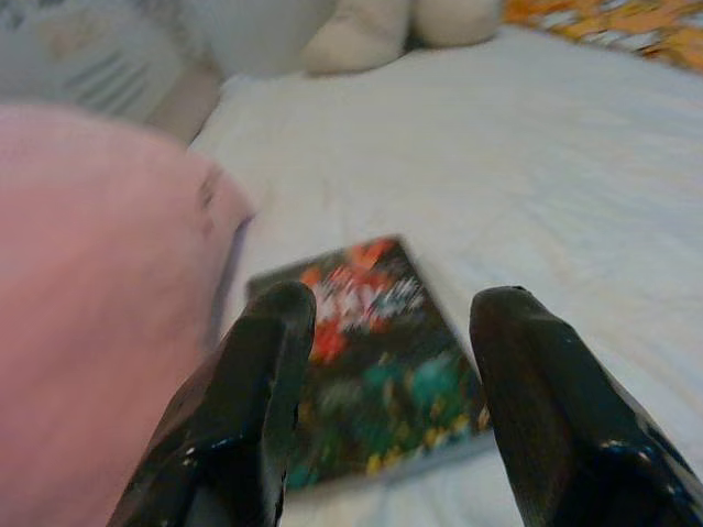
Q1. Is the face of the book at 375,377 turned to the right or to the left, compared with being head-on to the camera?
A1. Left

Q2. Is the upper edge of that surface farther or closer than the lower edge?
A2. Farther

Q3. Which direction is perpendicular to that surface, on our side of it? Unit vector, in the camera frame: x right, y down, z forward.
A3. x=-0.19, y=-0.77, z=-0.61

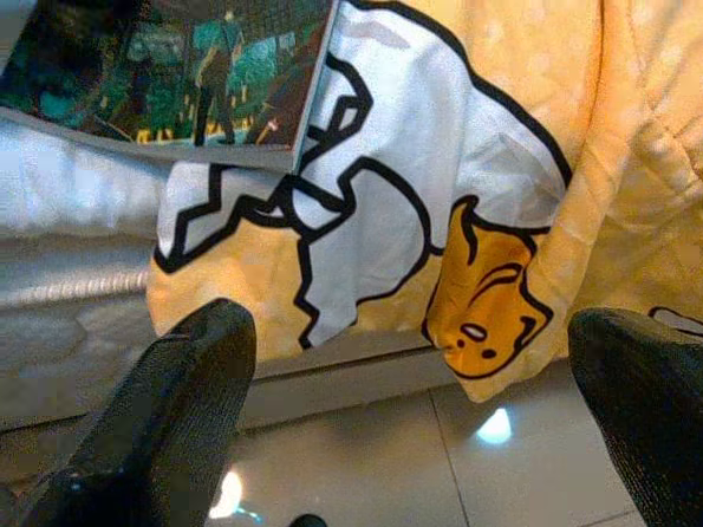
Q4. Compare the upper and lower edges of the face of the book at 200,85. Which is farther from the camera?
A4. Upper

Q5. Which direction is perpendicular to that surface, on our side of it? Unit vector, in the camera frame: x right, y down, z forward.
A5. x=-0.12, y=-0.16, z=-0.98

